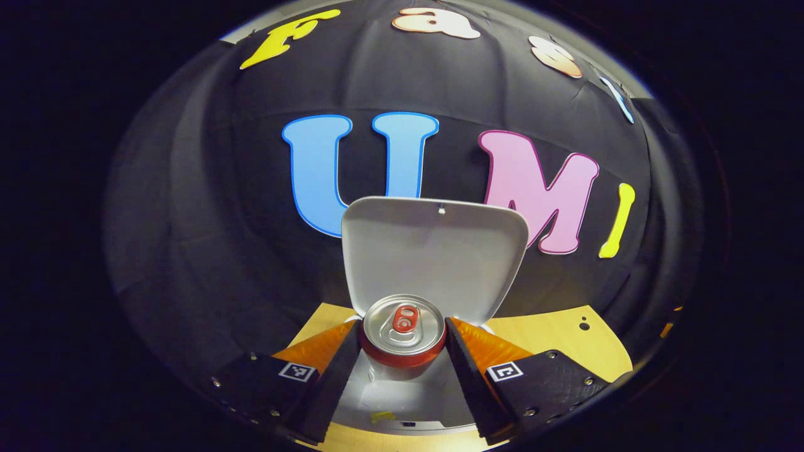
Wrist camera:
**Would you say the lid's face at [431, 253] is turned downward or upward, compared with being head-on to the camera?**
downward

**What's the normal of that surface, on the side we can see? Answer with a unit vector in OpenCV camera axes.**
x=-0.08, y=0.40, z=-0.91

